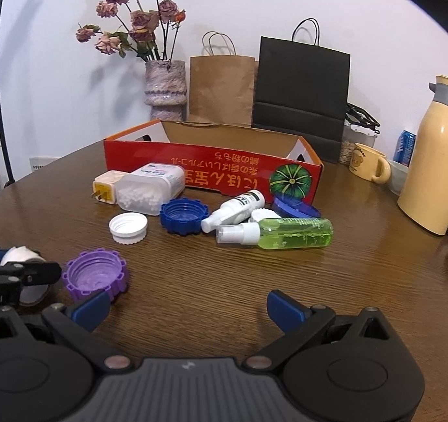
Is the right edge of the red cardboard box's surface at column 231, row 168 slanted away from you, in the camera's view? Nope.
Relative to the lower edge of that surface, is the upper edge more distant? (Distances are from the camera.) Nope.
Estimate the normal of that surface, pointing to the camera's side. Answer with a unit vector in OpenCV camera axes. x=-0.17, y=0.50, z=-0.85
